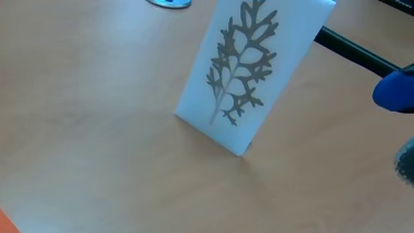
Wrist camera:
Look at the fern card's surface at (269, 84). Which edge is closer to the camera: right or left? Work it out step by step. Normal (right, down, forward): x=-0.47, y=0.13, z=-0.87
Result: the right edge
